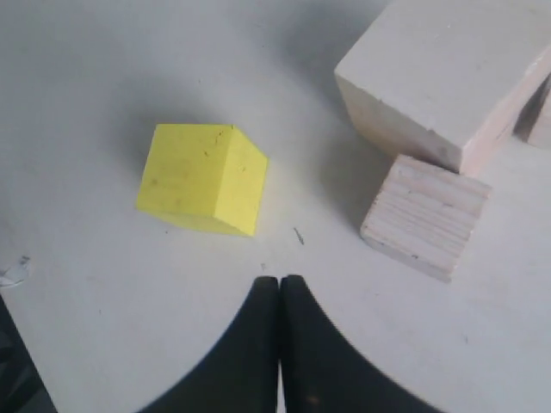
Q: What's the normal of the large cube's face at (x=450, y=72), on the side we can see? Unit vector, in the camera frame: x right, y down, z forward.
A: [-0.36, -0.26, -0.90]
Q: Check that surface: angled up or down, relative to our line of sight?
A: up
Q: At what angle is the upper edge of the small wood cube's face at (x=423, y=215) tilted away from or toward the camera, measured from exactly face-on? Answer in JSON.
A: {"direction": "away", "degrees": 15}
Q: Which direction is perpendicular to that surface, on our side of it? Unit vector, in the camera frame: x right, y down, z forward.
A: [-0.36, -0.27, -0.89]
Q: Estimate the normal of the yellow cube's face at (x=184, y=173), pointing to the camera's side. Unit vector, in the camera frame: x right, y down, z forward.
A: [-0.35, -0.28, -0.90]
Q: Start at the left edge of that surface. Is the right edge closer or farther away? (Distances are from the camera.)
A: closer
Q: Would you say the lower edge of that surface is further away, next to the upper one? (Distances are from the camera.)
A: nope
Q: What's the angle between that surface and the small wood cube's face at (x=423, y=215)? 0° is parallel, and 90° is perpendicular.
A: 0°
